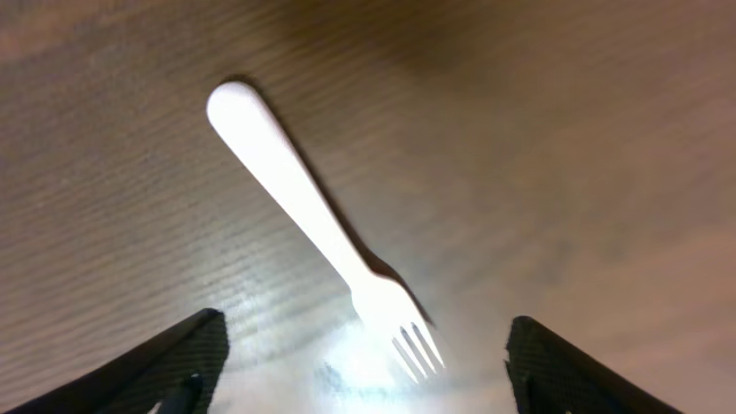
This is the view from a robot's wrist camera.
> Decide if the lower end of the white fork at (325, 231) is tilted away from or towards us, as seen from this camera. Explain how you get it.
Ends: lower (434, 372); upper (215, 89)
Axis, upper to lower (right, down, forward): x=0.57, y=0.78, z=0.26
Result: Away.
